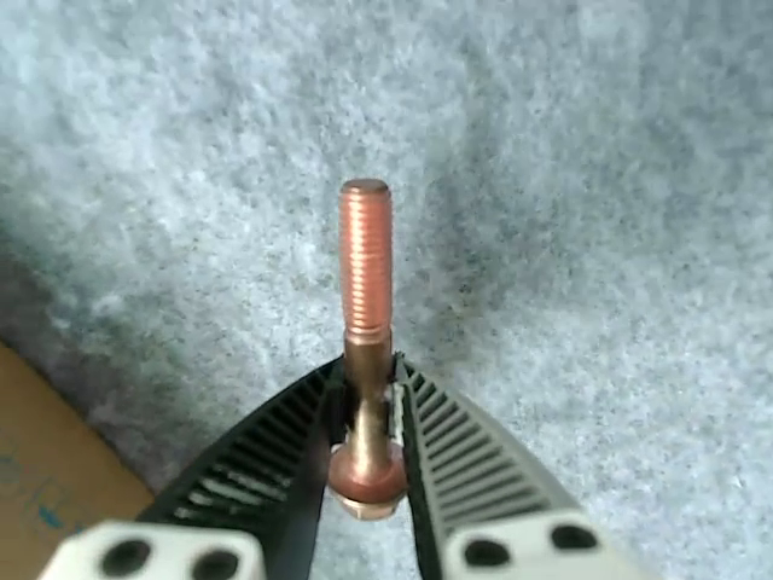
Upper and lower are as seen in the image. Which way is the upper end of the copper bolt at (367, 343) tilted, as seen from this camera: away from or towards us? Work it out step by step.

Ends: upper (364, 179); lower (370, 518)
Axis, lower to upper (right, down, forward): x=0.00, y=-0.88, z=-0.47
Result: Towards.

